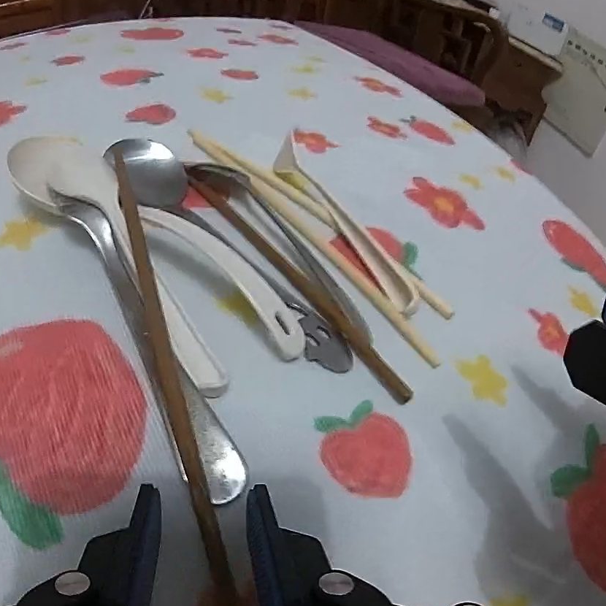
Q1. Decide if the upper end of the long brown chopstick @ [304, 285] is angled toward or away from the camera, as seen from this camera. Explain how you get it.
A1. Ends: upper [191, 178]; lower [409, 400]
Axis, lower to upper (right, down, forward): (-0.62, -0.66, 0.43)
Result: away

